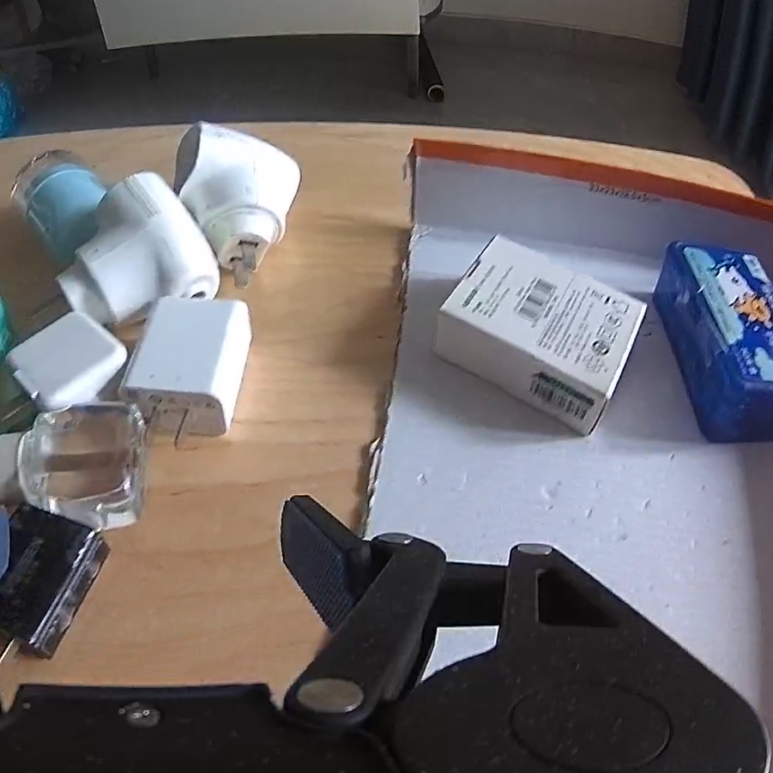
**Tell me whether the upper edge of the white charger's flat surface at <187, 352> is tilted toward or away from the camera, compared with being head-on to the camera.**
Away from the camera.

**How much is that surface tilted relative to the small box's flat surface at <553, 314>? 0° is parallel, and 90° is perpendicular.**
3°.

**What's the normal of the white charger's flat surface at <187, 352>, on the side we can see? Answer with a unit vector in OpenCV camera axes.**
(0.08, -0.64, -0.76)

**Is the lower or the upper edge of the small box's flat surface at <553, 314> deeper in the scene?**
The upper edge.

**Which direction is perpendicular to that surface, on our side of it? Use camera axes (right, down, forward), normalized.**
(0.03, -0.61, -0.79)

